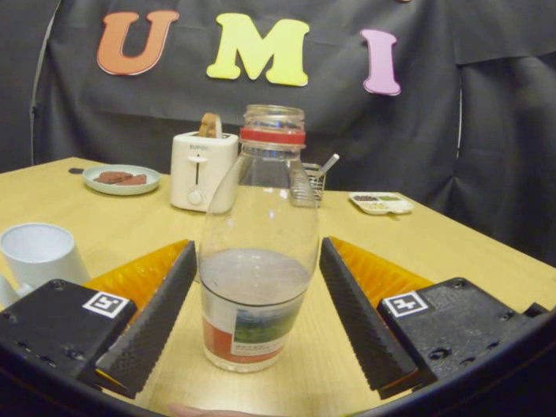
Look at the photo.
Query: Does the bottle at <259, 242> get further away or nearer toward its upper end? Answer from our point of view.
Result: nearer
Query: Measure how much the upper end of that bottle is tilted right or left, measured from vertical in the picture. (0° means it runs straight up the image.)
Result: right by 7°
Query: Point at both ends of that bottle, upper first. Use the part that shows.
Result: <273, 105> and <242, 372>
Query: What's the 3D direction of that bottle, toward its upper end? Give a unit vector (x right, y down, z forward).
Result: (0.09, -0.98, -0.16)
